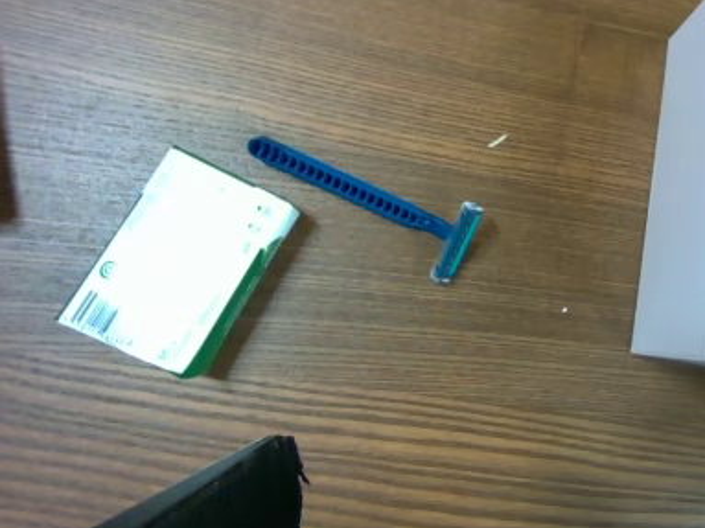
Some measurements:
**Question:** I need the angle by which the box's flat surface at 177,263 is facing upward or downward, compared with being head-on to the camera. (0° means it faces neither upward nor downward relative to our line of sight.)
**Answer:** up by 7°

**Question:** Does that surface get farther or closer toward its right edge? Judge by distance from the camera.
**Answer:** closer

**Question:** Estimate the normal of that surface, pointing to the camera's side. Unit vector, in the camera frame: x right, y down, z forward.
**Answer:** [-0.13, -0.11, -0.99]

